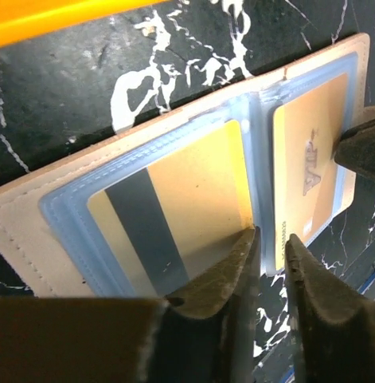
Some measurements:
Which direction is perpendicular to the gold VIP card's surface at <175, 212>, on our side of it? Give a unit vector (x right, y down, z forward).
x=0.56, y=0.37, z=-0.74
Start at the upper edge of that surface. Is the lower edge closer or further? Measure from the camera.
Further
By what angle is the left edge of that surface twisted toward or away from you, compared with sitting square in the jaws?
47° toward me
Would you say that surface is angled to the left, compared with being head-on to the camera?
No
